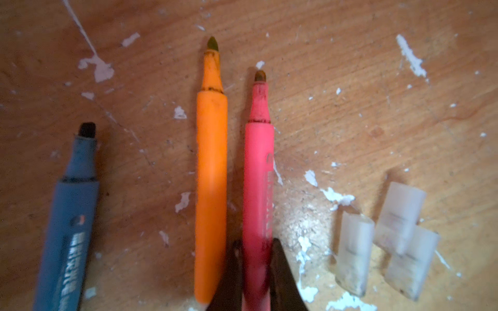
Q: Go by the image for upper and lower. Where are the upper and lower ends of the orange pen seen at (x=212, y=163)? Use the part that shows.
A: (x=212, y=37) and (x=212, y=304)
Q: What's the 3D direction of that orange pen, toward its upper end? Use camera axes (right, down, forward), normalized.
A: (0.00, -1.00, -0.04)
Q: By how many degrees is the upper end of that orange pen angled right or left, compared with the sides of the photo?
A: 0°
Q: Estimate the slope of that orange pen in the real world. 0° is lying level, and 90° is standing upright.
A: 1°
